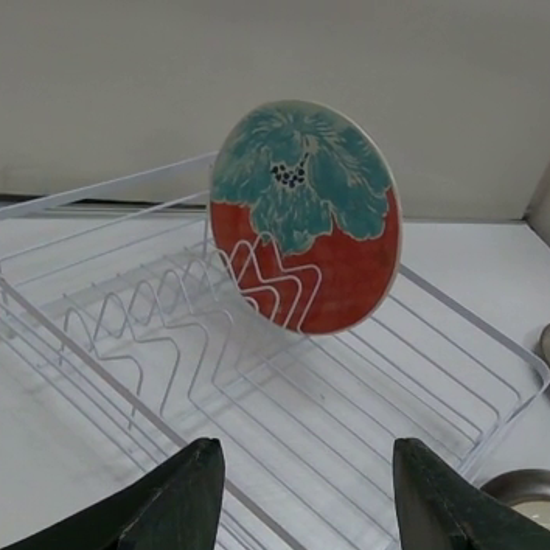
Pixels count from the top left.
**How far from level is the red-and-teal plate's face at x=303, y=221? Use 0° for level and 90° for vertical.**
83°

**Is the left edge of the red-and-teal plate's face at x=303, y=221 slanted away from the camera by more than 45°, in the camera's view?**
no

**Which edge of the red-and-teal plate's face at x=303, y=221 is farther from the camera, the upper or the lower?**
lower

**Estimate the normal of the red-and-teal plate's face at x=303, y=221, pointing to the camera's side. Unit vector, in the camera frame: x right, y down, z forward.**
[-0.61, 0.21, -0.76]

